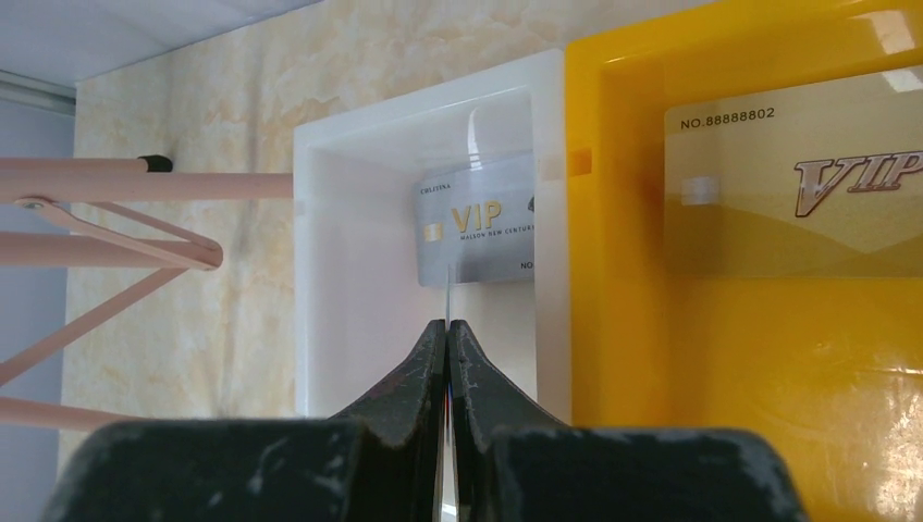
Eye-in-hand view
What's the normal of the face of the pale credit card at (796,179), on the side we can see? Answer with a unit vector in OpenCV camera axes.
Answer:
[-0.55, -0.01, -0.84]
